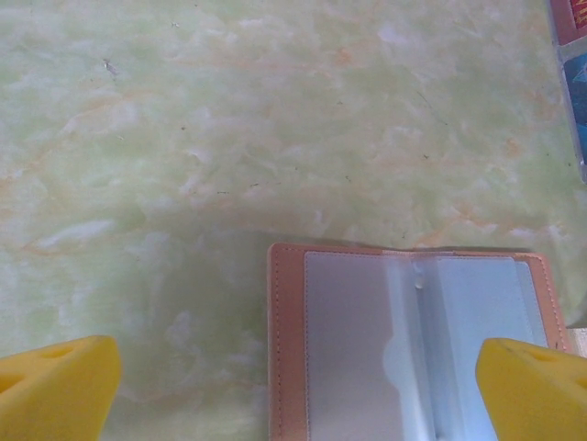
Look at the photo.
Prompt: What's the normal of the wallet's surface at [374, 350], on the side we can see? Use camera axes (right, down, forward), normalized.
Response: x=0.19, y=-0.30, z=-0.94

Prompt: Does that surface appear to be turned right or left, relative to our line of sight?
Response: Right

